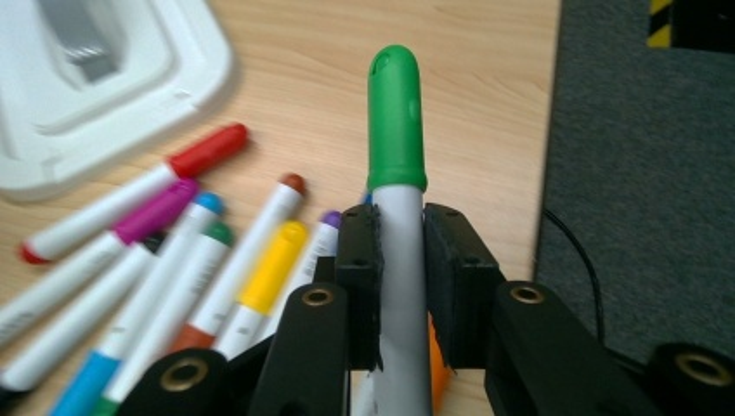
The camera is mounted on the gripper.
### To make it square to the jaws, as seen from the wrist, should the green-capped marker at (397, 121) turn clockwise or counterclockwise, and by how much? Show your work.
Ends: upper (397, 45); lower (396, 191)
Axis, lower to upper (right, down, forward): [0.02, -0.97, 0.23]
Fingers: [-0.01, -0.31, 0.95]
Result: turn it 1 degree counterclockwise

